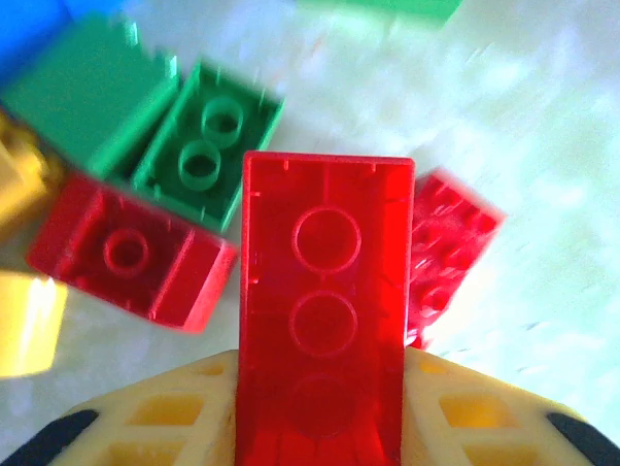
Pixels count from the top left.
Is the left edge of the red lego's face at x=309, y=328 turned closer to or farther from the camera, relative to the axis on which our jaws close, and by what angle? 2° closer
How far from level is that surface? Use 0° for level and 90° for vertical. 9°
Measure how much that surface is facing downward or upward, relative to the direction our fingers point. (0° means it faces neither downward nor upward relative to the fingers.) 28° up
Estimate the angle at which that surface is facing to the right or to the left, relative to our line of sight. 0°
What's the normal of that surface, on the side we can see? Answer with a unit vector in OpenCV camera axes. x=0.01, y=0.05, z=-1.00
